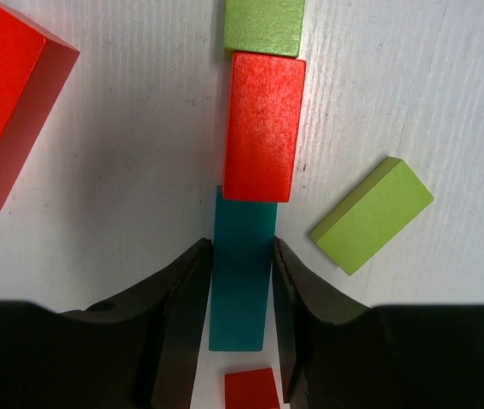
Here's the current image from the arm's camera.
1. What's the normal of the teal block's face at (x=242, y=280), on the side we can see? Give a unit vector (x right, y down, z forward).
(0.10, 0.28, -0.96)
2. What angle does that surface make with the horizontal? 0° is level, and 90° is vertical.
3°
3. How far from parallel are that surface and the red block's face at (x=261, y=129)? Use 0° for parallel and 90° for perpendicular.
2°
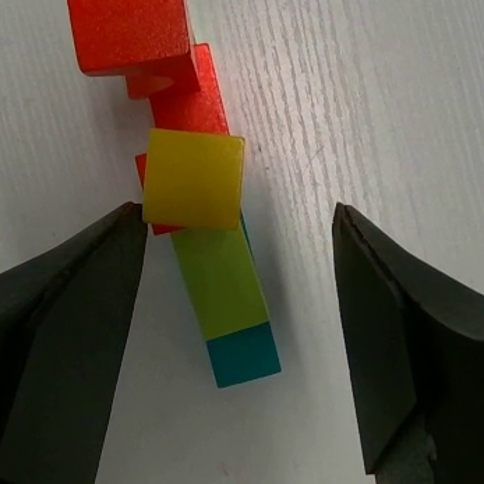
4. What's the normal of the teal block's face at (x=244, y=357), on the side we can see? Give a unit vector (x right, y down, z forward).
(0.06, 0.23, -0.97)
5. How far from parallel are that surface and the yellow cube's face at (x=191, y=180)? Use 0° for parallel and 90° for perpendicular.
8°
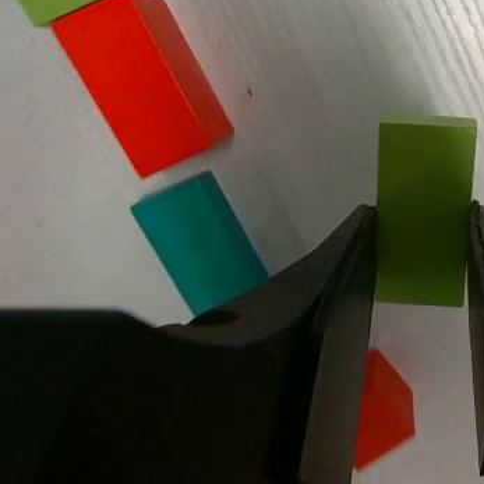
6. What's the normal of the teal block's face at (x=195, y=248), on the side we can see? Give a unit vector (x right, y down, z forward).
(-0.27, 0.35, -0.89)
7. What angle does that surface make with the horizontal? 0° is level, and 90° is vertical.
2°
